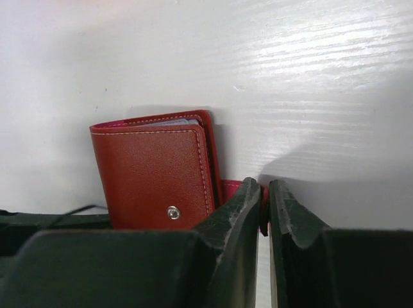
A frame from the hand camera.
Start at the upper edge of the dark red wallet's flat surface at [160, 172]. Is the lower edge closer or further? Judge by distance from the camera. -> Further
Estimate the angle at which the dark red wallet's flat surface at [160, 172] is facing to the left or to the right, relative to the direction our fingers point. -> Left by 15°
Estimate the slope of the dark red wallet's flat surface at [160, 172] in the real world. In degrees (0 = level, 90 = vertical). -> 12°
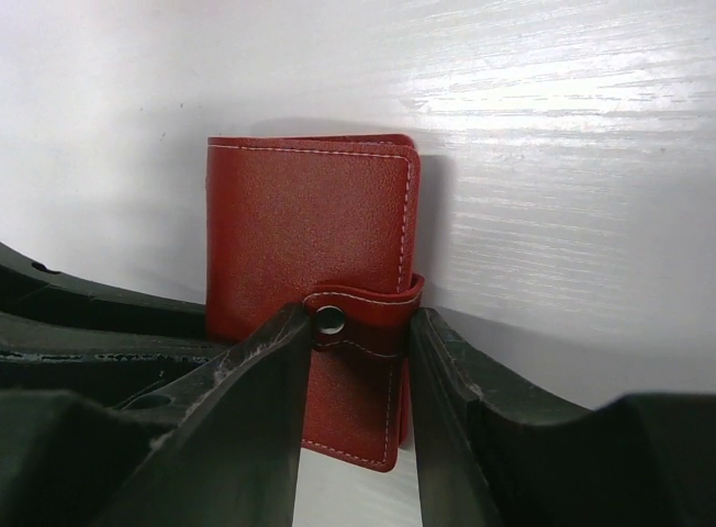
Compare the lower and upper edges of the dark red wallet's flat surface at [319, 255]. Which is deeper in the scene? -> Lower
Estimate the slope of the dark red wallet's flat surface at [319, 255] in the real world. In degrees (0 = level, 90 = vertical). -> 12°
